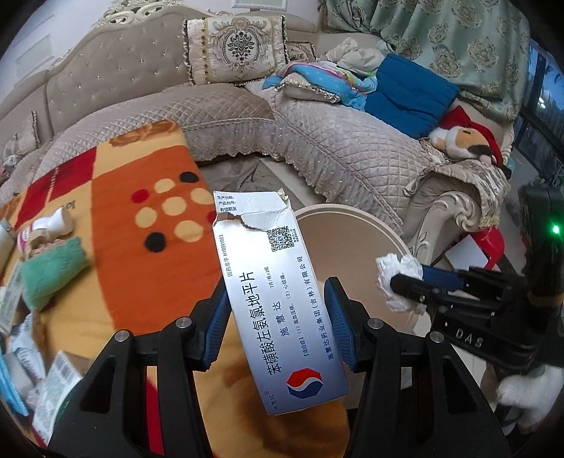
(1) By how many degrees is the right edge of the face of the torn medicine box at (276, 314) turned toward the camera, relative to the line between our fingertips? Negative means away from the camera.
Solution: -4
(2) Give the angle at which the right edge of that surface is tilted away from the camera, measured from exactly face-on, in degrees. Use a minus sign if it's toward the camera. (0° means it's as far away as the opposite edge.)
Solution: 4
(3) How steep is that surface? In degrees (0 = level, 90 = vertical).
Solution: 20°.
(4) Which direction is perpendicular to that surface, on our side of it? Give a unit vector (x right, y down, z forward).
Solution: x=0.10, y=-0.34, z=-0.94
